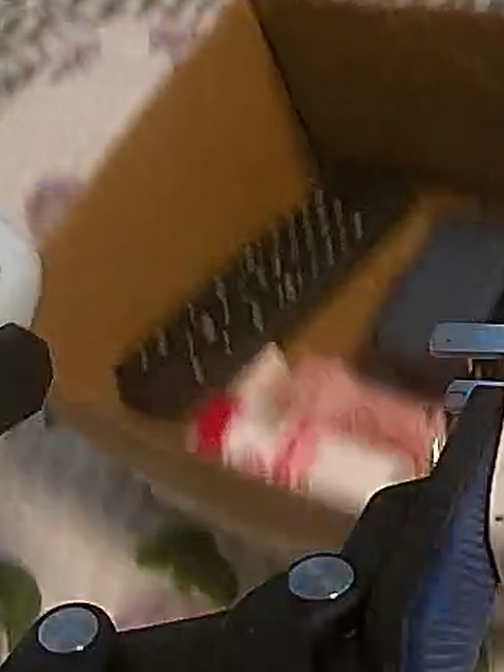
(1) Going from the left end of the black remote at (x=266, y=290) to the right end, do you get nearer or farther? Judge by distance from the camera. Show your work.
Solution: Ends: right (x=403, y=171); left (x=134, y=413)
Axis, left to right (right, down, forward): (0.71, -0.64, 0.31)
Result: Farther.
